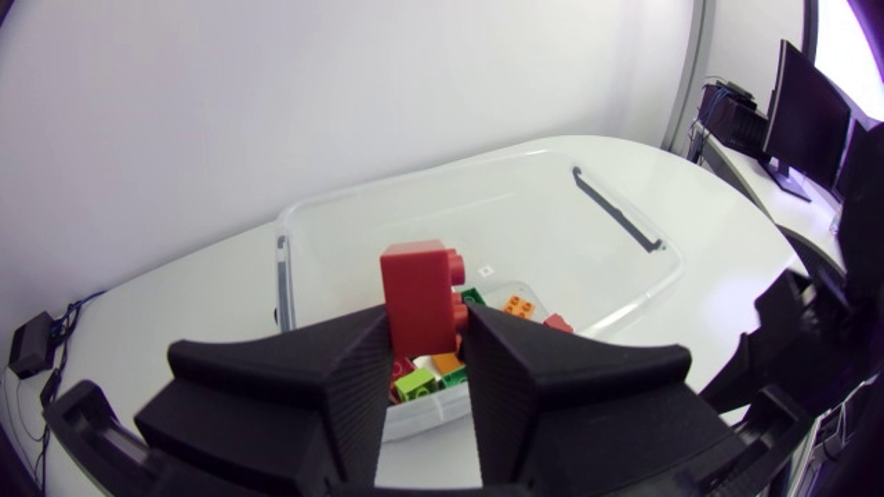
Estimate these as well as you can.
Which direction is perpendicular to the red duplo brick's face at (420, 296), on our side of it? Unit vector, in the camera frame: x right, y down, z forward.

x=0.07, y=0.13, z=-0.99

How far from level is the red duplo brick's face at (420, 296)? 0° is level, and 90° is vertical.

52 degrees

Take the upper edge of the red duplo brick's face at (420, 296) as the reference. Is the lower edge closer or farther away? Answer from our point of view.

farther away

